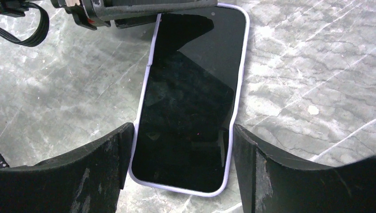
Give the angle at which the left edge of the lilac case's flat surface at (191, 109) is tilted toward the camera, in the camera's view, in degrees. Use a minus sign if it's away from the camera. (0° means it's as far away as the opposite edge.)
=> -8
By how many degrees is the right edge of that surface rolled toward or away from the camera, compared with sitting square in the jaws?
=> 7 degrees toward
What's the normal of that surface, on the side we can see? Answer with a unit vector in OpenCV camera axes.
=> [-0.15, -0.15, -0.98]
